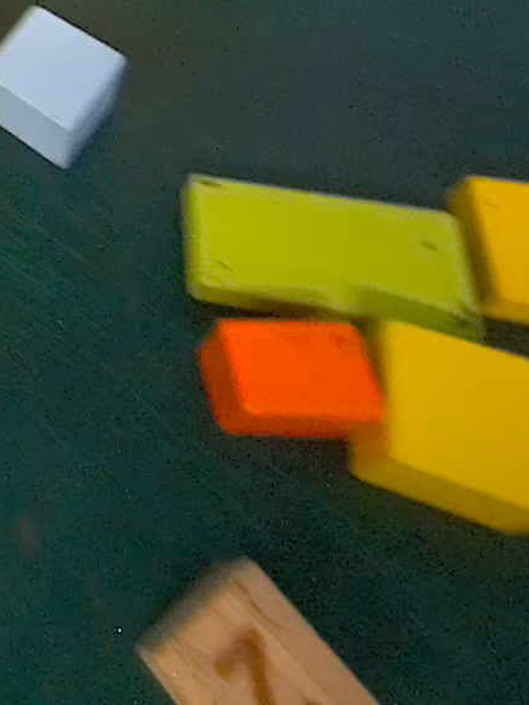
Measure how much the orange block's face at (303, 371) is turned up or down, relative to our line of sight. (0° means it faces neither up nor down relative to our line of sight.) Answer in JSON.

{"direction": "up", "degrees": 13}

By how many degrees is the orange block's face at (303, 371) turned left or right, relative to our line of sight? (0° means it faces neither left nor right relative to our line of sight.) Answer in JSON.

{"direction": "right", "degrees": 17}

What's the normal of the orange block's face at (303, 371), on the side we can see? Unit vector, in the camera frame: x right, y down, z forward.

(0.26, -0.22, -0.94)

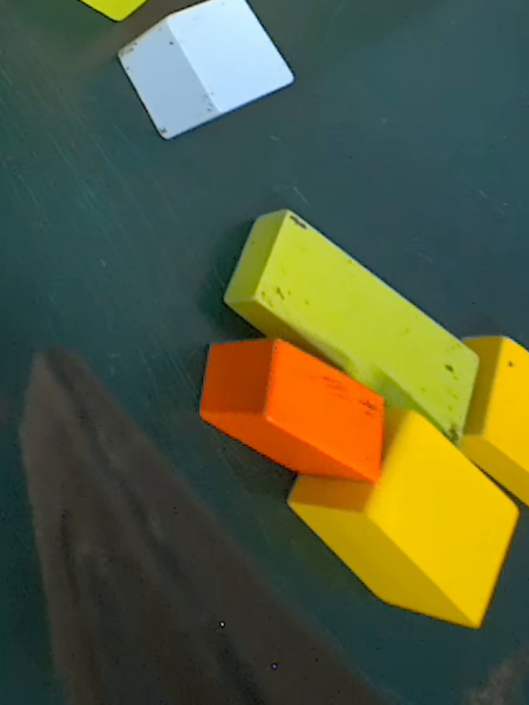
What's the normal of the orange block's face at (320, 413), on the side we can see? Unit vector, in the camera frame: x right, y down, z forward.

(0.59, -0.09, -0.80)

